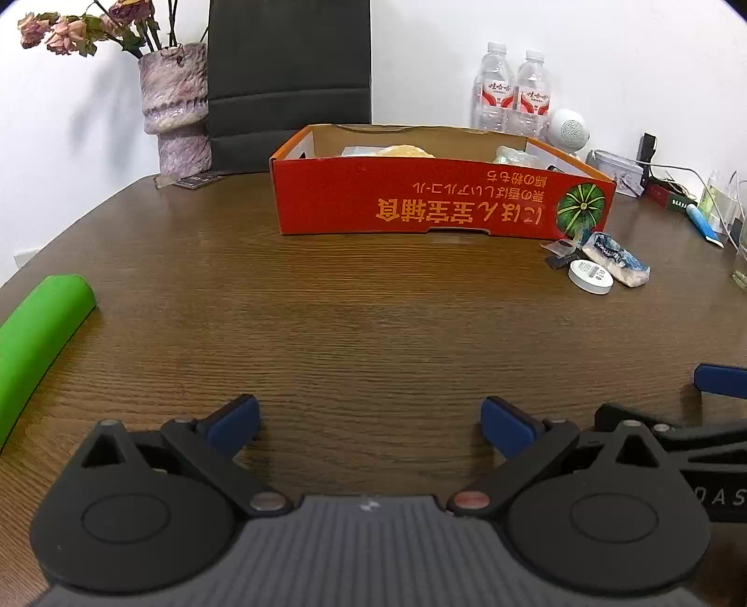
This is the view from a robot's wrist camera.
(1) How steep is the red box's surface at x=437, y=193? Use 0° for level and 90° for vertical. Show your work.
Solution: Normal (right, down, forward): x=0.03, y=0.63, z=-0.77
Up: x=0.01, y=-0.80, z=-0.60
Result: 87 deg
